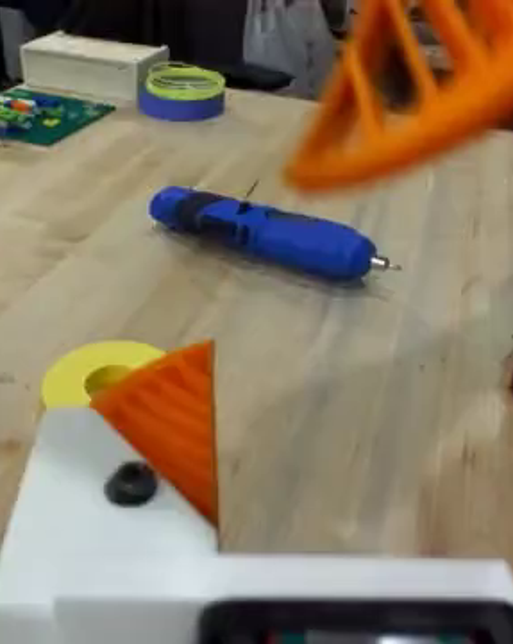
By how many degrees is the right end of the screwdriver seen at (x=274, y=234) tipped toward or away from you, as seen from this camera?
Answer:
toward me by 22°
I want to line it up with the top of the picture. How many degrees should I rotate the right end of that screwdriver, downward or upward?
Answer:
turn it upward by 16°
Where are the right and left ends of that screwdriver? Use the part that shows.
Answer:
(x=399, y=269) and (x=151, y=200)
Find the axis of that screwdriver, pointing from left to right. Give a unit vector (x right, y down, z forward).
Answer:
x=0.89, y=0.31, z=-0.35
